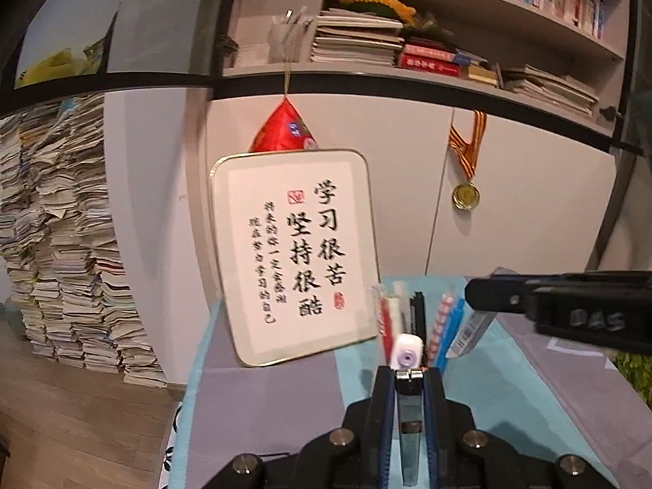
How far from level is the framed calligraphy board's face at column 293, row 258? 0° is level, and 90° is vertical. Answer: 65°.
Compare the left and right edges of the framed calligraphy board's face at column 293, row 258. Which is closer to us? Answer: Left.
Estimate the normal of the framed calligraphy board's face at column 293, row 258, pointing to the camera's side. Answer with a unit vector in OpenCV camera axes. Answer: (0.28, -0.03, -0.96)
